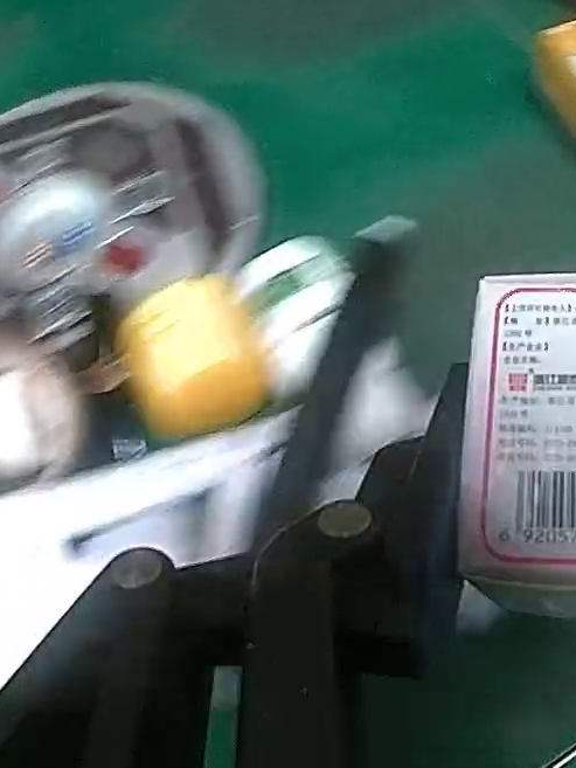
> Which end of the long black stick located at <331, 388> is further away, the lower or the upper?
The upper end
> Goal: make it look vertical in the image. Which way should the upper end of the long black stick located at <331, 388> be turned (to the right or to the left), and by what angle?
Turn it to the left by 21°
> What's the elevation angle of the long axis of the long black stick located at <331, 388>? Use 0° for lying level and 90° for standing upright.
1°
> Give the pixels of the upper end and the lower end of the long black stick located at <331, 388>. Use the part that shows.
<401, 218> and <269, 560>
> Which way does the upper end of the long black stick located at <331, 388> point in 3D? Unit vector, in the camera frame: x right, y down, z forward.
(0.38, -0.83, 0.41)
